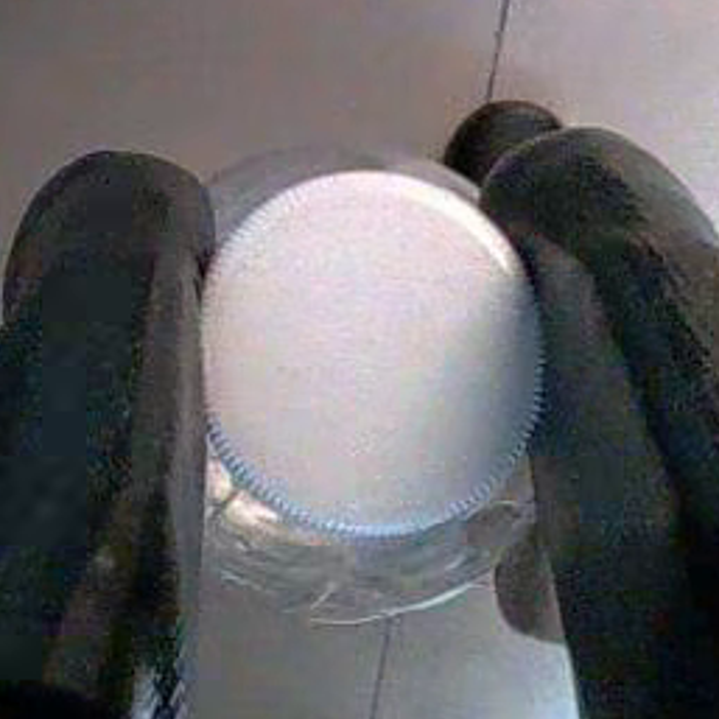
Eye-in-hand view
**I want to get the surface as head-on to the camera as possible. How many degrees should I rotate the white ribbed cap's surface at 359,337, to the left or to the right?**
Turn it 7 deg right.

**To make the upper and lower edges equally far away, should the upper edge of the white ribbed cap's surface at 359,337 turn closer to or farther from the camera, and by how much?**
Turn it 11 deg farther from the camera.

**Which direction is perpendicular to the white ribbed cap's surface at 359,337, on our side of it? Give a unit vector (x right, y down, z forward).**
[-0.13, 0.21, -0.97]

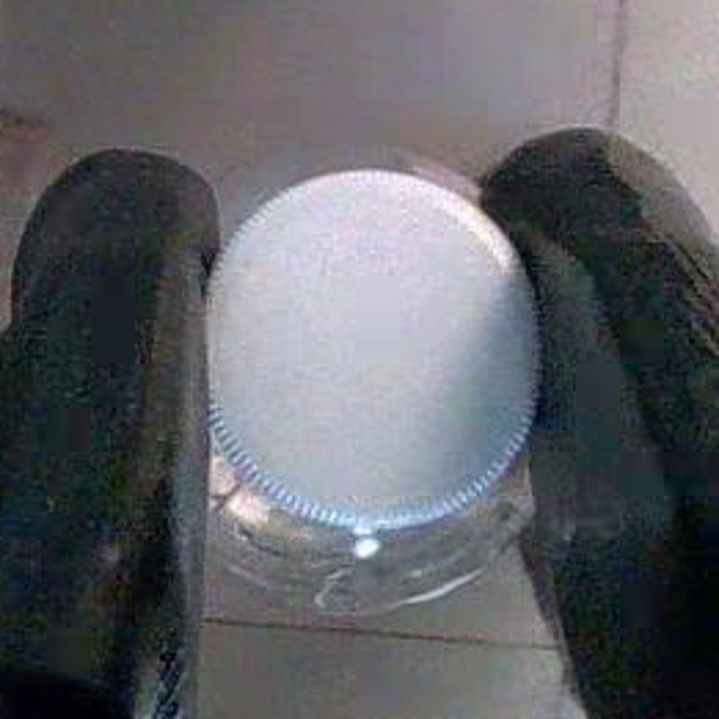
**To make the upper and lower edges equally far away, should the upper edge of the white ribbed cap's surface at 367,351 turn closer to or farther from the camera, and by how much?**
Turn it 9 deg farther from the camera.

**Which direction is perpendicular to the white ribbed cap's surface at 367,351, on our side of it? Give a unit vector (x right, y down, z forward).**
[-0.03, 0.17, -0.99]

